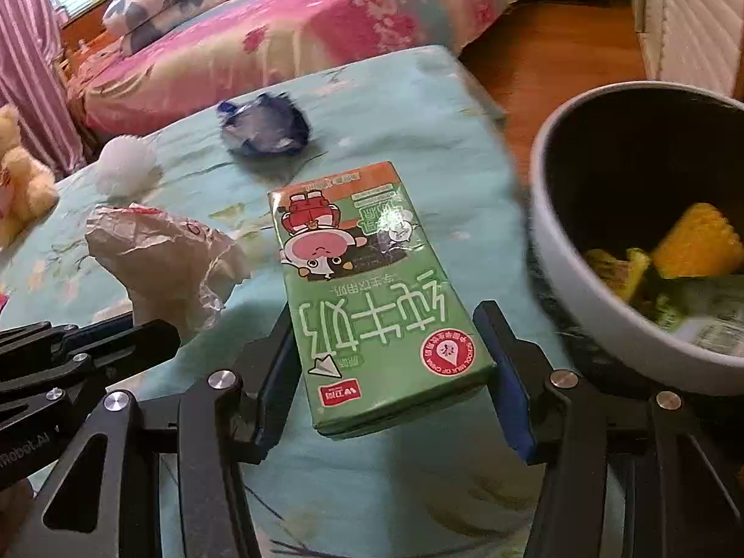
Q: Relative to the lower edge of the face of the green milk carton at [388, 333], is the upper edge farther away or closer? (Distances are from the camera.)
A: farther away
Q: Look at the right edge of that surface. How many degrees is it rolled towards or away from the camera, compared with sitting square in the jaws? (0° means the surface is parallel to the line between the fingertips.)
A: 1° away
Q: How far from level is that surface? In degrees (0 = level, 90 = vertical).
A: 17°
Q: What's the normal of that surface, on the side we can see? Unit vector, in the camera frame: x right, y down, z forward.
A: (-0.02, -0.46, -0.89)
